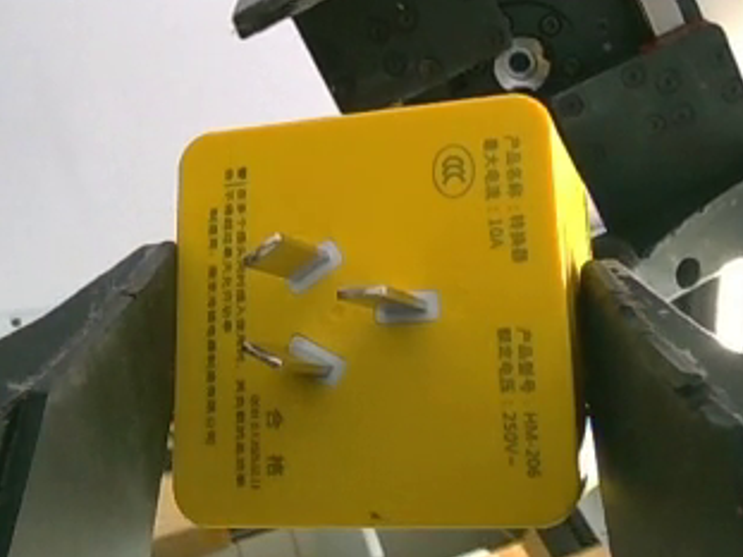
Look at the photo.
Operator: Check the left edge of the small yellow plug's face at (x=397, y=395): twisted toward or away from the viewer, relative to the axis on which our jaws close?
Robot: Away from the viewer
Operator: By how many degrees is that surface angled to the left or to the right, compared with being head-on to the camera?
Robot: 14 degrees to the left
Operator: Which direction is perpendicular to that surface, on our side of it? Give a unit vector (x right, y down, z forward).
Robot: (-0.27, -0.14, -0.95)
